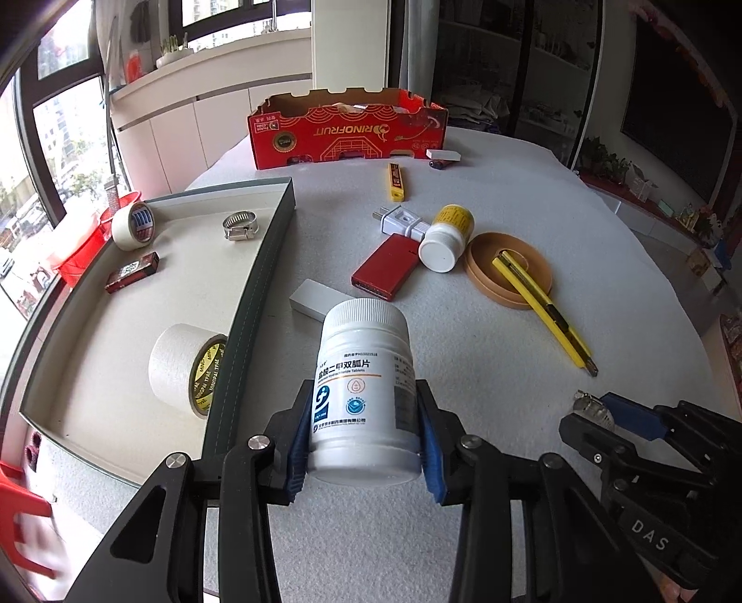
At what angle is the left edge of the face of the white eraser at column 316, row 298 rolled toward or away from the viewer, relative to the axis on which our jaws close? 1° away from the viewer
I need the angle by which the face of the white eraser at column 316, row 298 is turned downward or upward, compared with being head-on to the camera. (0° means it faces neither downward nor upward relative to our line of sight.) 42° upward
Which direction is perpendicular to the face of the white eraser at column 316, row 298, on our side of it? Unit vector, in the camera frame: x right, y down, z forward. x=0.02, y=-0.65, z=-0.76
